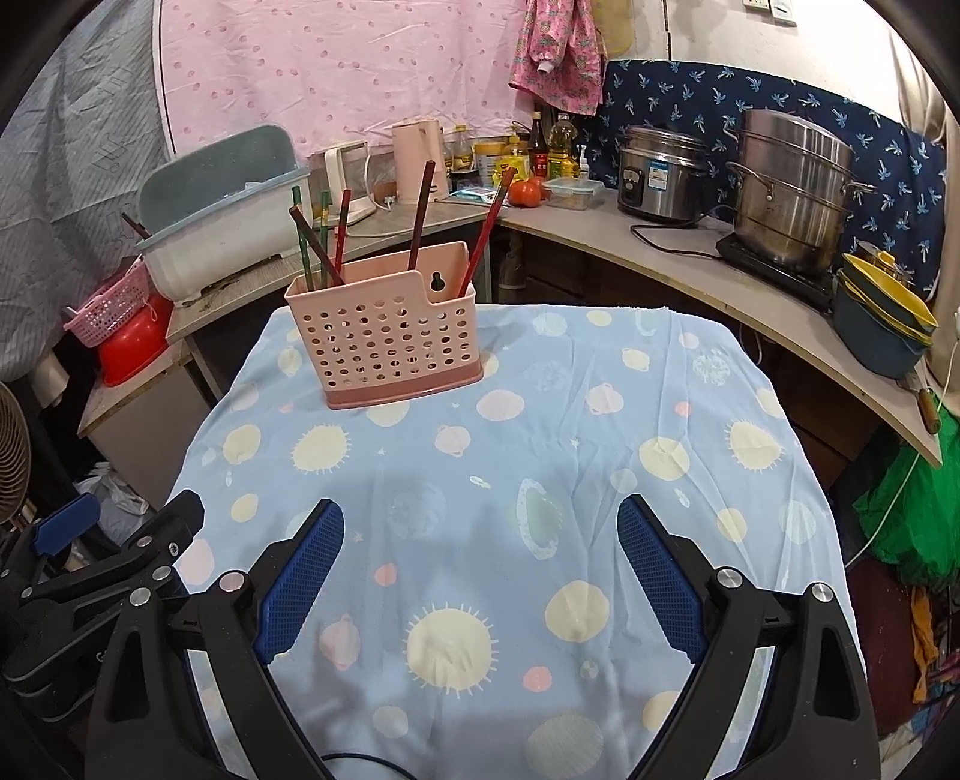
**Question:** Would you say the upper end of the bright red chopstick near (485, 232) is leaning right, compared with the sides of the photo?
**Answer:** Yes.

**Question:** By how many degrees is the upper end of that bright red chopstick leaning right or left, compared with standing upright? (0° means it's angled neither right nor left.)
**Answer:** Right by 27 degrees.

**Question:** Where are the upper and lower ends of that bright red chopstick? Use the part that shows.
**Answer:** (512, 167) and (460, 298)

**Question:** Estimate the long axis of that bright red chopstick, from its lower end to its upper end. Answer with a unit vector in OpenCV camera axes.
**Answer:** [0.35, -0.85, -0.39]

